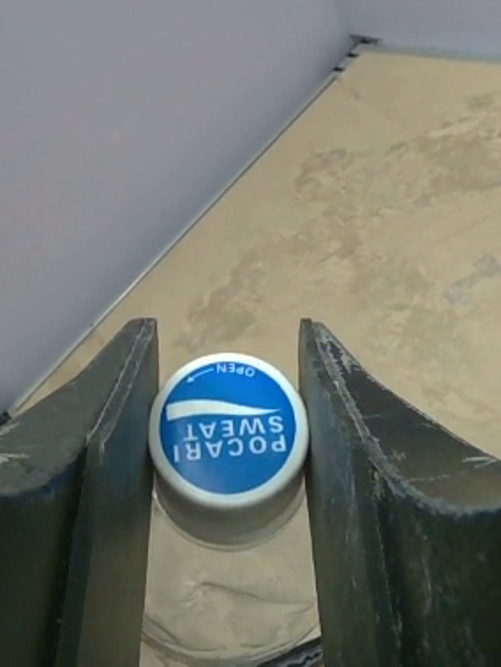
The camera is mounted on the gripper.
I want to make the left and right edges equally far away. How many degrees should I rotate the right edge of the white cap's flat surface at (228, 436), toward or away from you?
0°
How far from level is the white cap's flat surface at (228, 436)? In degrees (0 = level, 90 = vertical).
31°
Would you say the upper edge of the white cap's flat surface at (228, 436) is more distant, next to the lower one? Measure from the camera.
Yes
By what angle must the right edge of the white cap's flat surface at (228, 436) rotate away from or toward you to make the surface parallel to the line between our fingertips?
Turn it 1° toward me
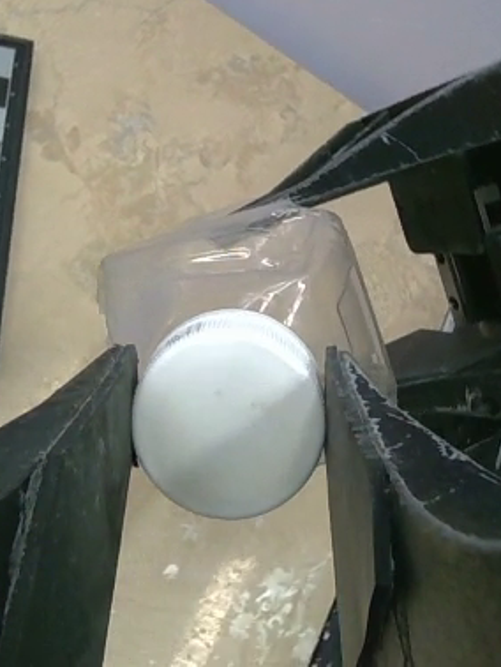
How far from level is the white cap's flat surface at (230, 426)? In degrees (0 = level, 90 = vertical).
43°
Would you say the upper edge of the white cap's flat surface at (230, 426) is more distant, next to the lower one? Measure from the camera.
No
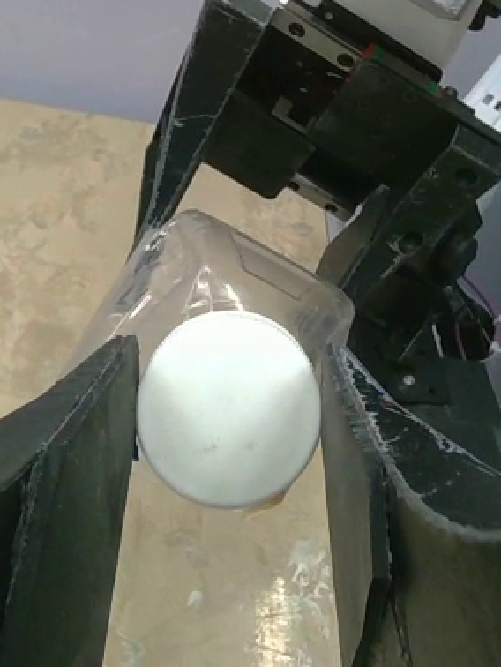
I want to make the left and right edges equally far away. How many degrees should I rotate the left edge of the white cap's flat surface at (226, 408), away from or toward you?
Turn it 2° toward me
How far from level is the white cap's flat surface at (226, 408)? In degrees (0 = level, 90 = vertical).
38°
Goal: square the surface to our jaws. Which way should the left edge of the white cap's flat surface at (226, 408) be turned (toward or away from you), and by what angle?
0°
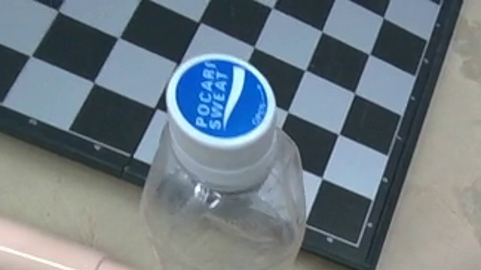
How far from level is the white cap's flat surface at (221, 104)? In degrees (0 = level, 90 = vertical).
5°
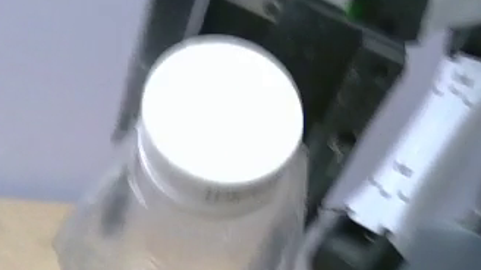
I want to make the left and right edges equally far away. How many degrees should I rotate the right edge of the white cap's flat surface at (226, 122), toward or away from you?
Turn it 7° toward me
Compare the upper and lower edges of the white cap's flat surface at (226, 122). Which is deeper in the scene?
Upper
